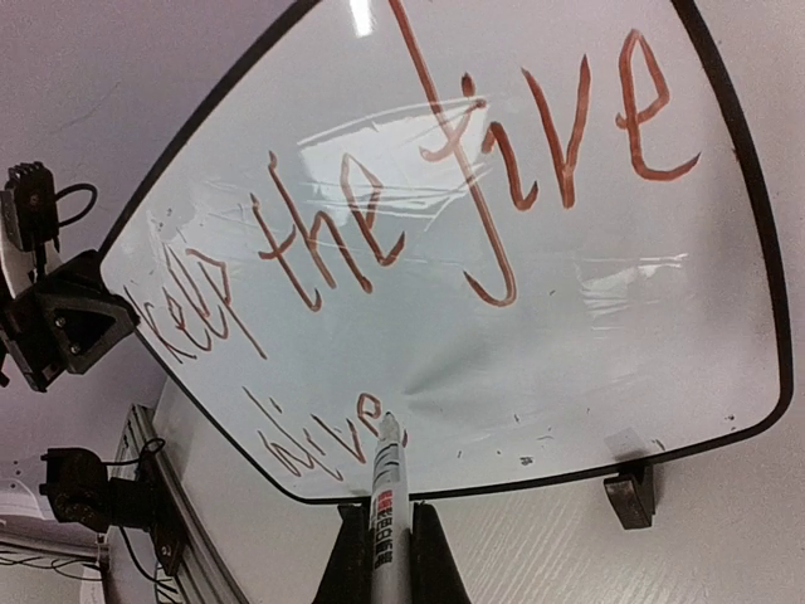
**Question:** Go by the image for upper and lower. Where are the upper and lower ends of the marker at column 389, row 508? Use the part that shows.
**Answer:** column 388, row 413 and column 391, row 603

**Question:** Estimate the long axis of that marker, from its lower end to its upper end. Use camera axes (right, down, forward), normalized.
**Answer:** x=-0.03, y=-0.06, z=1.00

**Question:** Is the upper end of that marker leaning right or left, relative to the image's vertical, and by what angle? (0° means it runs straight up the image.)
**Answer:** left by 1 degree

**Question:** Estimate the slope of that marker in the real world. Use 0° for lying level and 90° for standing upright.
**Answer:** 40 degrees

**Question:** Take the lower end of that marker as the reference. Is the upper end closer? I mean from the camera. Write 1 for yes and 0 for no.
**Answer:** 0

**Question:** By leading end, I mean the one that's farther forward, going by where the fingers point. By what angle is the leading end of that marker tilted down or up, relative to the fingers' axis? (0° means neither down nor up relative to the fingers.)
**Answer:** down by 23 degrees

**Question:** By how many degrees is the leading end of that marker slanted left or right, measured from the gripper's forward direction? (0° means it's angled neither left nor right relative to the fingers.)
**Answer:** left by 1 degree

